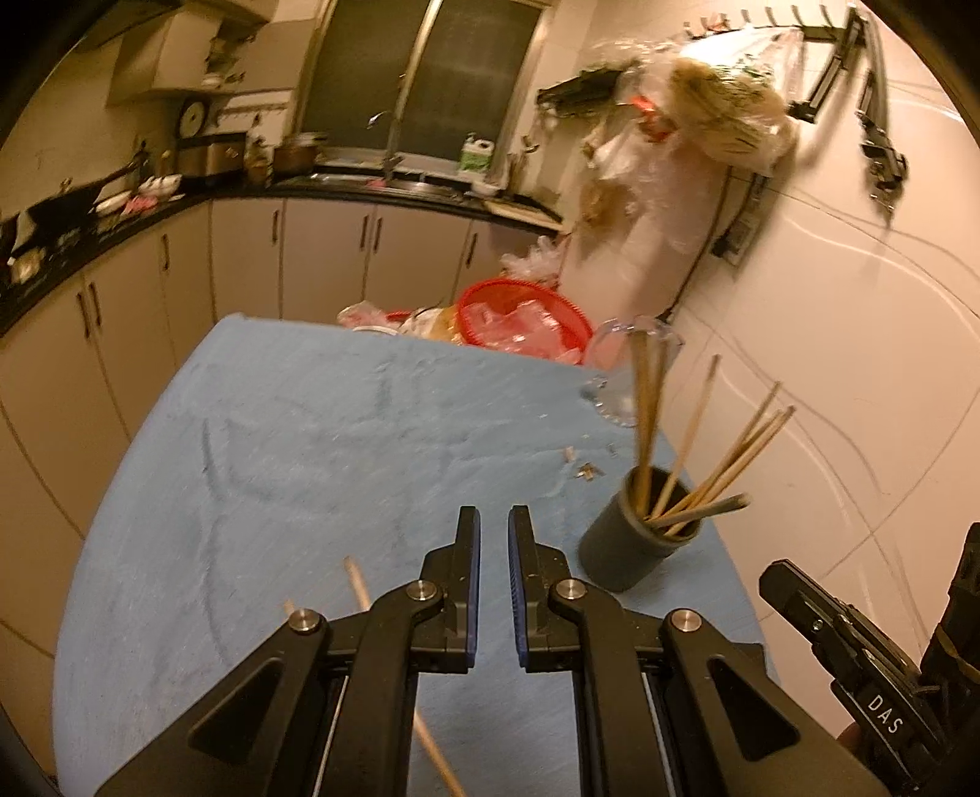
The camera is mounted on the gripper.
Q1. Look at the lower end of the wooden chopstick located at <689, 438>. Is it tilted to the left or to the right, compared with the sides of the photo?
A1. Left

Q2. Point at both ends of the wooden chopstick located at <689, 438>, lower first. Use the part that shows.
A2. <653, 520> and <718, 354>

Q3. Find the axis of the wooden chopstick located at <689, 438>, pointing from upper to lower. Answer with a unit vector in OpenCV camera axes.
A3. x=-0.41, y=0.91, z=-0.04

